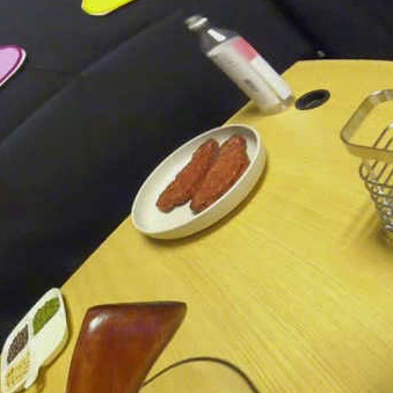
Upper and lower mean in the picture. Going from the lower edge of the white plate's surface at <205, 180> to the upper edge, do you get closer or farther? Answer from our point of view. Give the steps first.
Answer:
Normal (right, down, forward): (-0.65, -0.59, -0.47)
Result: Farther.
